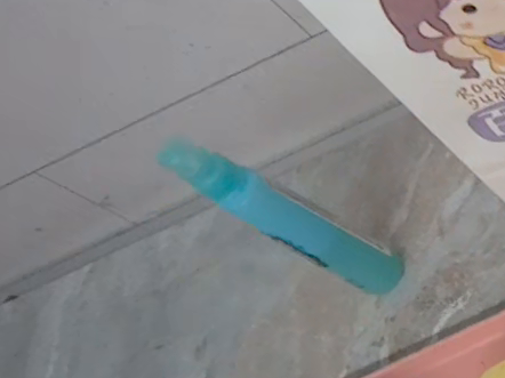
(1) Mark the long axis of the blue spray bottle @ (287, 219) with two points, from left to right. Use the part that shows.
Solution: (164, 146) and (397, 285)
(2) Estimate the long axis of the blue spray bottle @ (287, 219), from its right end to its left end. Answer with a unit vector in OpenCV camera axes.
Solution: x=-0.69, y=-0.47, z=-0.55
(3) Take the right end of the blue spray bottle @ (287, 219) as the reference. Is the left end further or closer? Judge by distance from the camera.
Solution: Closer.
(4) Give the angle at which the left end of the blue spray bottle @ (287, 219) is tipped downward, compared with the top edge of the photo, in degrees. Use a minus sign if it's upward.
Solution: -31
